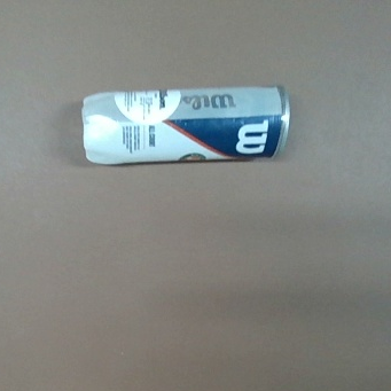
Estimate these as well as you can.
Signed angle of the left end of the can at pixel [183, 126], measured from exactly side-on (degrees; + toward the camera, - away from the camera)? 7
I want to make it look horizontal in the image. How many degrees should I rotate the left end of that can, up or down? Turn it 2 degrees up
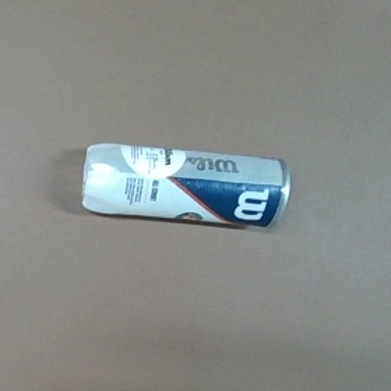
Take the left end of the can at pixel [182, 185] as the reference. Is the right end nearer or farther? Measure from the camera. Farther
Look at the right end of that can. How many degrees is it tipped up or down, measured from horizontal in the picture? 6 degrees down
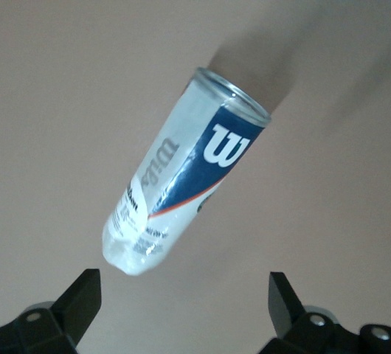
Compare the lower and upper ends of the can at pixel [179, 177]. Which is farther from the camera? Lower
